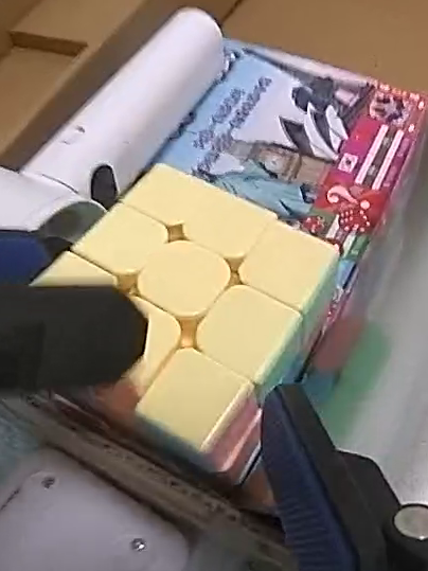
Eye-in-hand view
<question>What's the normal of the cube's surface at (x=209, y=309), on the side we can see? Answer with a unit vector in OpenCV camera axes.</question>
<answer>x=-0.09, y=-0.54, z=-0.84</answer>
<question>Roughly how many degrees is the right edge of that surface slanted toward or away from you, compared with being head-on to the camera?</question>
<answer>toward by 6°</answer>
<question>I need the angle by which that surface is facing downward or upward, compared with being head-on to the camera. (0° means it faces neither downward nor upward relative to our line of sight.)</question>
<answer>up by 31°</answer>
